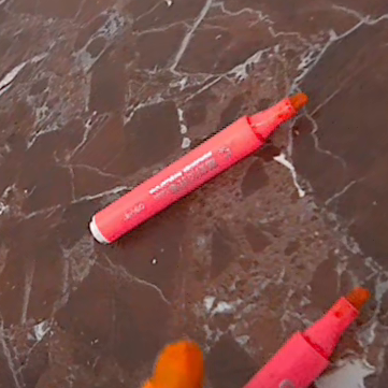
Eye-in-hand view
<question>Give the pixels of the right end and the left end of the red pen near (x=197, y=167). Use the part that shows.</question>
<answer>(x=306, y=96) and (x=93, y=235)</answer>
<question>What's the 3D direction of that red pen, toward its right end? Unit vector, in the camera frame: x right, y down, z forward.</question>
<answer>x=0.80, y=-0.48, z=-0.35</answer>
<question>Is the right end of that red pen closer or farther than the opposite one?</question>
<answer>Closer.</answer>
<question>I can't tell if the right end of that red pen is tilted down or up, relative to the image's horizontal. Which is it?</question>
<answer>Up.</answer>
